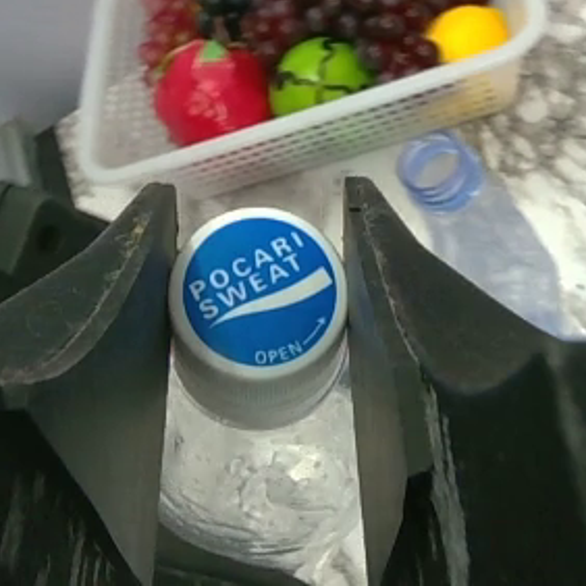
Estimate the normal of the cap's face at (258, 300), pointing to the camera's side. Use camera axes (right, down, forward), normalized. x=0.04, y=-0.29, z=-0.96
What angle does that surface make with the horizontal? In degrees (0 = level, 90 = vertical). 27 degrees
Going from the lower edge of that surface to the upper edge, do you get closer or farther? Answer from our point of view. farther
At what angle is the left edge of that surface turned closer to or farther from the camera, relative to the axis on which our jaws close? 3 degrees closer to the camera
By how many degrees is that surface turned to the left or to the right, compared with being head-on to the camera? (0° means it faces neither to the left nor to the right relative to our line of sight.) 0 degrees
